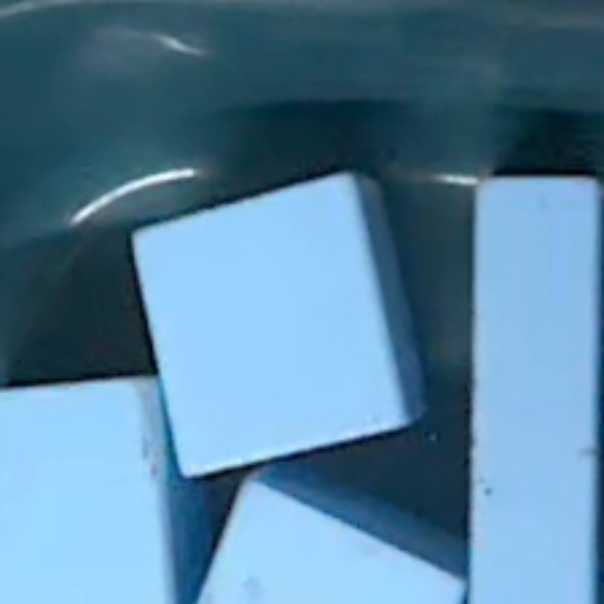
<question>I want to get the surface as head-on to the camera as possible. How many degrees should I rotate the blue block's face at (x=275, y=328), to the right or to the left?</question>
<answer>turn it right by 12 degrees</answer>
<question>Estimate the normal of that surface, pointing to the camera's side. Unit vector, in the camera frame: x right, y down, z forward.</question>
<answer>(-0.19, 0.02, -0.98)</answer>
